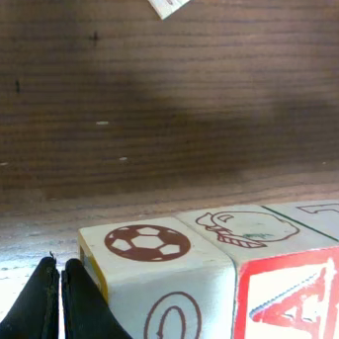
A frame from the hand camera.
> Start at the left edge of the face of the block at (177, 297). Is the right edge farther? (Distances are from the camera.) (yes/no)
Yes
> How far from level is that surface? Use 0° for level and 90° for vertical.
7 degrees
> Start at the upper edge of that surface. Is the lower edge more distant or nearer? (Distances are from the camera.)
More distant
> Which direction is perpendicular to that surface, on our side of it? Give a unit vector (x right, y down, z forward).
(0.45, 0.19, -0.87)
